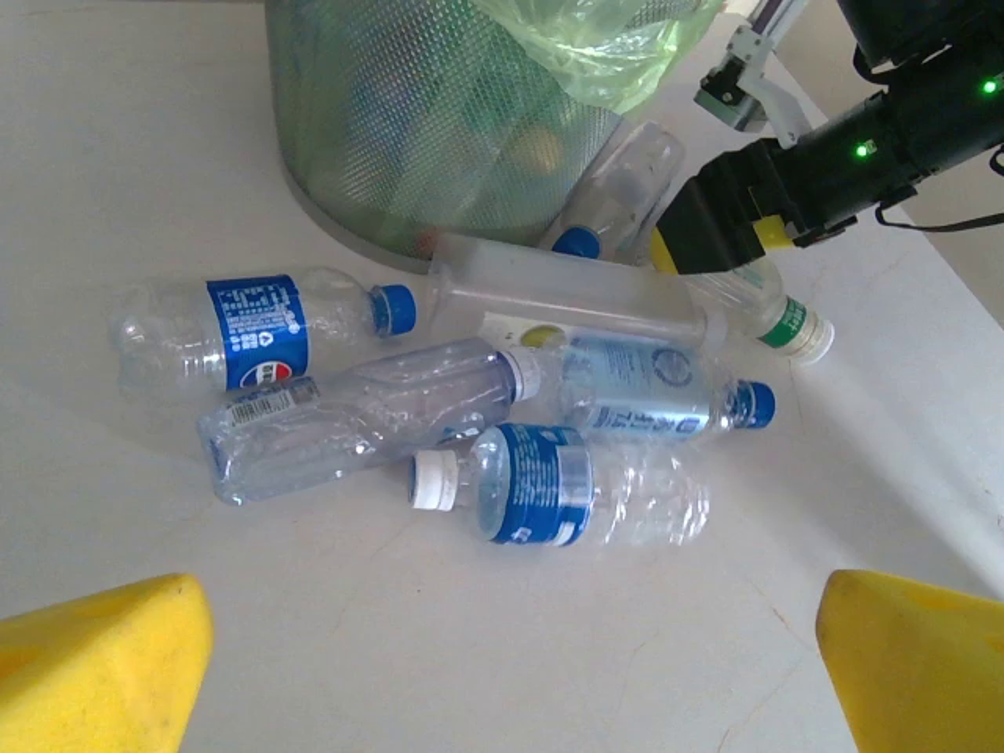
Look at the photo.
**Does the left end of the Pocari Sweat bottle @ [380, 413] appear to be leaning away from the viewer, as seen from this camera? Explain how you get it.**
Ends: left [207, 461]; right [537, 369]
Axis, right to left (right, down, forward): (-0.85, 0.24, -0.47)
Result: No.

